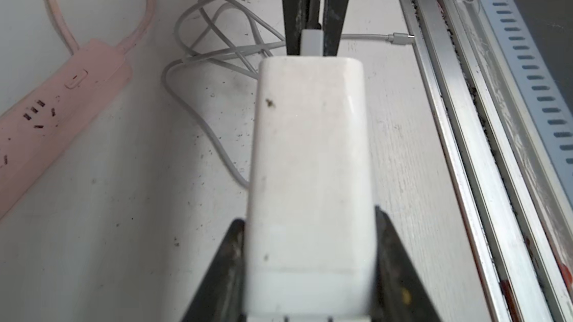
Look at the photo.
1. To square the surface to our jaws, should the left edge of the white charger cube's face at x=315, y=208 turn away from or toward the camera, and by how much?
Turn it 1° toward the camera.
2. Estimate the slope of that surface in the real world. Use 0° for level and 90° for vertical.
9°.
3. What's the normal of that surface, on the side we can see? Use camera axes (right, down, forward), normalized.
[-0.06, -0.13, -0.99]
